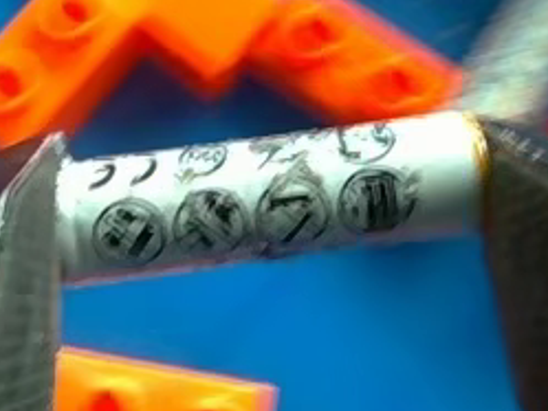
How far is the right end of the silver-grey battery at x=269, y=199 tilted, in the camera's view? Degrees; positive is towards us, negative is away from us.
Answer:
-2
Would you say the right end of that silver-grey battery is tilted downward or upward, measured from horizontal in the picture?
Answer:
up
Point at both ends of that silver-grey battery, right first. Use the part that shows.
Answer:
x=489, y=165 and x=58, y=231
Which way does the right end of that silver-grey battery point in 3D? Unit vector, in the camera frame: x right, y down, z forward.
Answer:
x=0.99, y=-0.16, z=0.04
